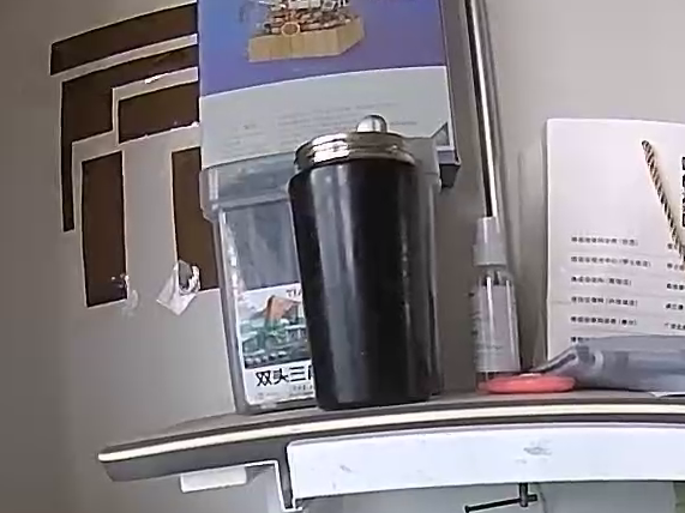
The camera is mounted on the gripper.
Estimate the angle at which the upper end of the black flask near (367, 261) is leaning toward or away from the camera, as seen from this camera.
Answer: 8 degrees away.
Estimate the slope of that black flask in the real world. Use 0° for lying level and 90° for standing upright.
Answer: 87 degrees.
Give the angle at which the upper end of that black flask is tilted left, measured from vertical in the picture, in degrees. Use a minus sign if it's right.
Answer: 2
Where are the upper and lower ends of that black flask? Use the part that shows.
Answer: (363, 118) and (372, 407)
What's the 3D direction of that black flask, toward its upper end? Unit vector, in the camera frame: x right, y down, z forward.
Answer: [-0.05, -0.99, 0.14]
